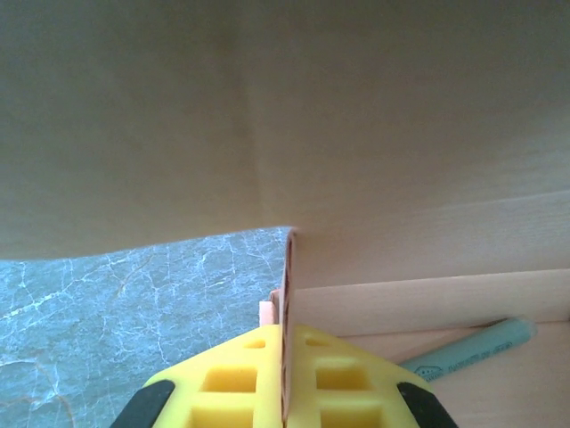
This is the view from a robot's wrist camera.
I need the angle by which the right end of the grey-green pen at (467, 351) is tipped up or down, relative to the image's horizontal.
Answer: Up by 22 deg.
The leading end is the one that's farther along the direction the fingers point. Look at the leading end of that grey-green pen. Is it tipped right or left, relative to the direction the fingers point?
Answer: Right.
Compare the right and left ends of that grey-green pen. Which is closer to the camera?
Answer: Left.
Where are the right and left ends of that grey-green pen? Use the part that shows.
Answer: (535, 324) and (405, 376)
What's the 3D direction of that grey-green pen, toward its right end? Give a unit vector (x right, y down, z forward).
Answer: (0.94, -0.29, 0.16)
